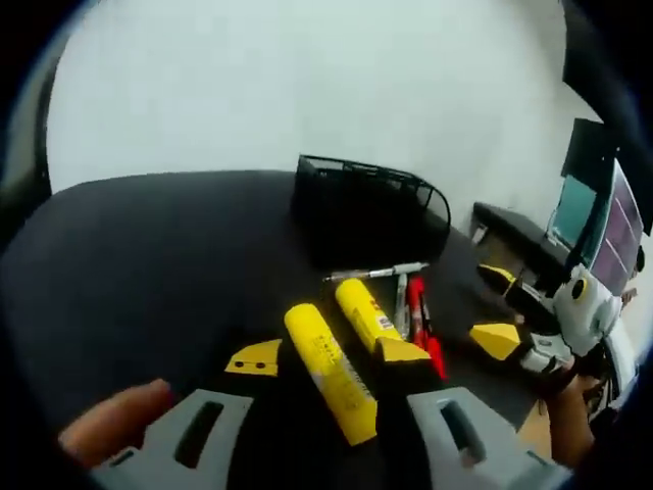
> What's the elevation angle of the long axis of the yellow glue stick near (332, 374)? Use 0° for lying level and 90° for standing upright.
0 degrees.
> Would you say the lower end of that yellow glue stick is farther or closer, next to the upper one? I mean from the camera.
Closer.
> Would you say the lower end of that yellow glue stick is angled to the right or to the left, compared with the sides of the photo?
Right.
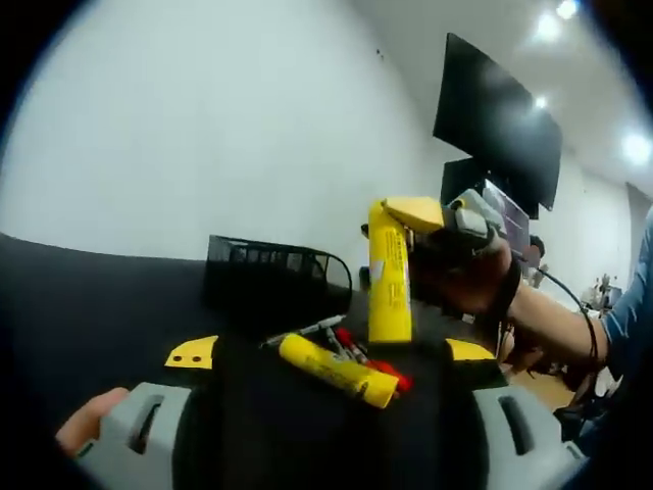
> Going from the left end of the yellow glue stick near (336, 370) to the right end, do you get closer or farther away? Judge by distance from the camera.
Closer.
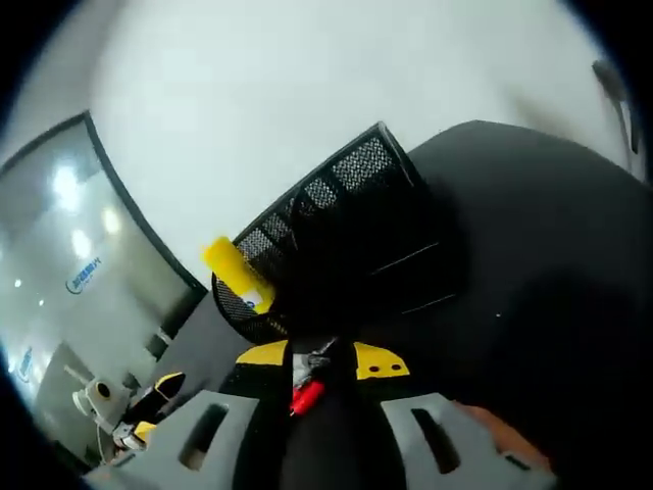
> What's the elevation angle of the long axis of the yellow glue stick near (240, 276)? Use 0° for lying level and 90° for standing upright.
89 degrees.
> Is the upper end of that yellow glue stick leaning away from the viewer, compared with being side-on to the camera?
No.
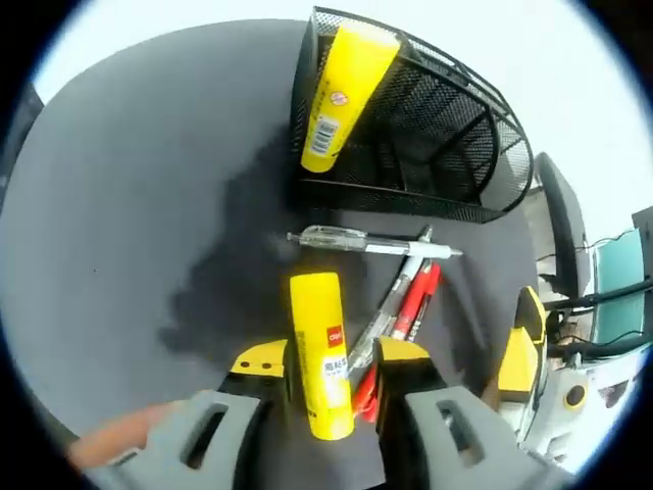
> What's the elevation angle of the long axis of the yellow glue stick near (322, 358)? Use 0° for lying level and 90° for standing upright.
1 degree.
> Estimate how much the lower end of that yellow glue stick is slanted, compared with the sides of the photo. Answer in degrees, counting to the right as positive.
5
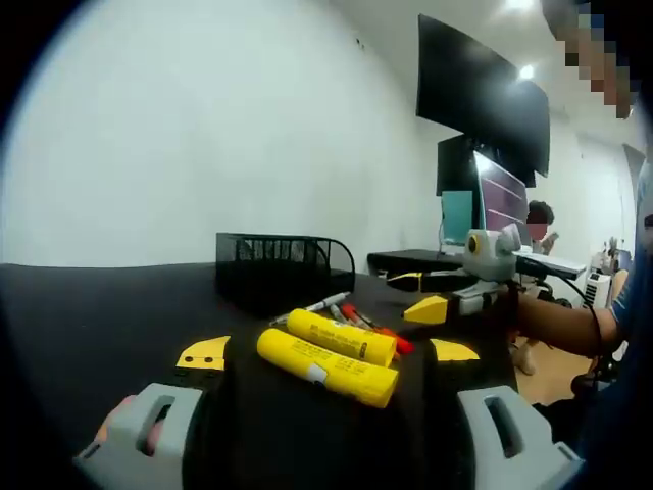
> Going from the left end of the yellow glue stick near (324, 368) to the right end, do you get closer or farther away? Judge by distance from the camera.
Closer.
